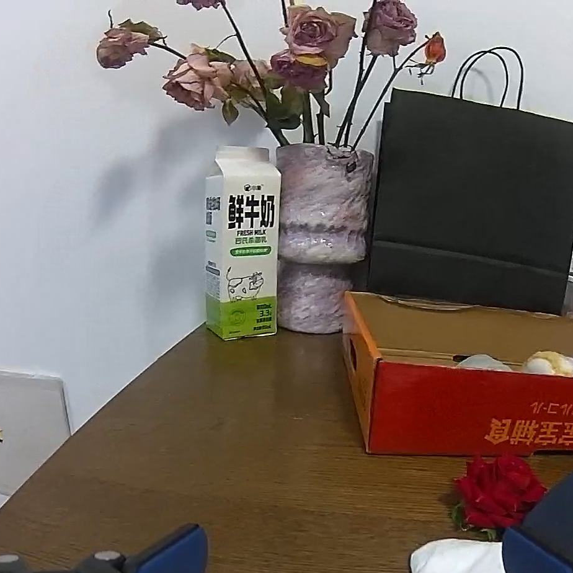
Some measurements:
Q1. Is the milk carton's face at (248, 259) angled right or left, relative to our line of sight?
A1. right

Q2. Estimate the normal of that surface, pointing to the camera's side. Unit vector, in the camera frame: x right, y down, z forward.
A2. x=0.43, y=0.17, z=-0.89

